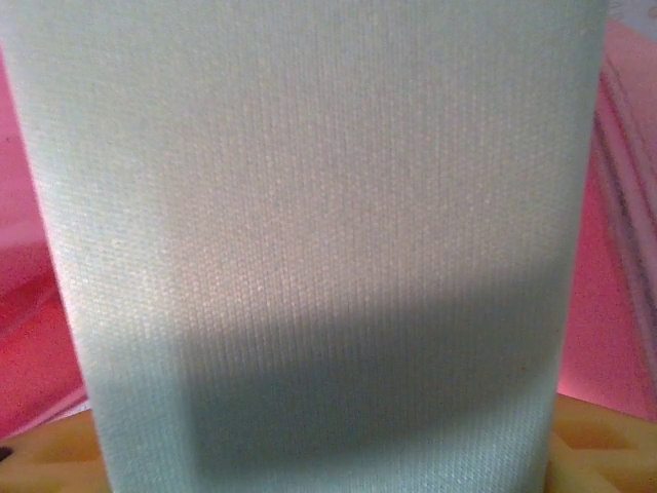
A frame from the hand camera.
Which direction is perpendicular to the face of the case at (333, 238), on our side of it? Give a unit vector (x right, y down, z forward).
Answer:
x=0.03, y=0.13, z=-0.99
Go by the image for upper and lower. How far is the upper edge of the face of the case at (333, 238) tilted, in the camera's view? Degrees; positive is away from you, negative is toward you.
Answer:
-7
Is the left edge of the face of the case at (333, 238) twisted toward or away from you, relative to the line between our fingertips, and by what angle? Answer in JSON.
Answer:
{"direction": "toward", "degrees": 2}
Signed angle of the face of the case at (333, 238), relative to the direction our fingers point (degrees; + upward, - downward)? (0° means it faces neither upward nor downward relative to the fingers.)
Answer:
17
